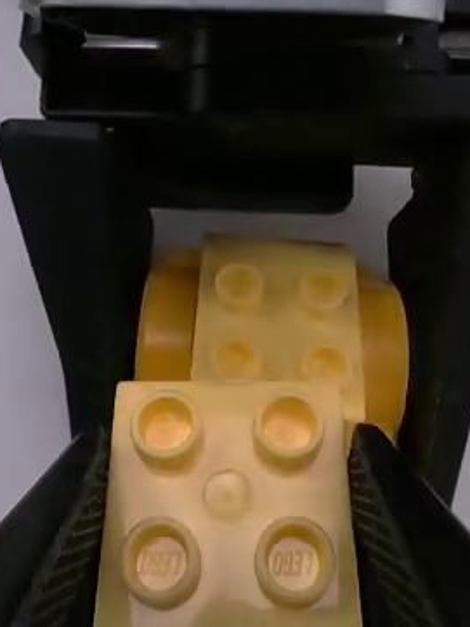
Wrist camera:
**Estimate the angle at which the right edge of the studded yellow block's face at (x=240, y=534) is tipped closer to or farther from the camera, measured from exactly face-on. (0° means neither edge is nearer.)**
closer by 2°

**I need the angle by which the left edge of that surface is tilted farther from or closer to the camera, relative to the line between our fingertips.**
farther by 2°

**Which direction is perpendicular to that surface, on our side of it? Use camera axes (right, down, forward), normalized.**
[-0.04, -0.41, -0.91]

